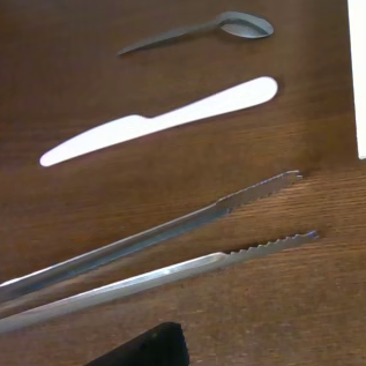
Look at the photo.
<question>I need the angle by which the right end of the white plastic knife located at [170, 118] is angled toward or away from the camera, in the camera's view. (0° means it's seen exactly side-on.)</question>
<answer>27 deg toward</answer>
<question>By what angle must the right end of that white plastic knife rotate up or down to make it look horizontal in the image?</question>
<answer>Turn it 16 deg down</answer>
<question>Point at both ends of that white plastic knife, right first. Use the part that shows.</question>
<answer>[278, 86] and [36, 156]</answer>
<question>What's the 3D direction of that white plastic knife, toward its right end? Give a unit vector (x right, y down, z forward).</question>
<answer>(0.85, -0.27, -0.45)</answer>
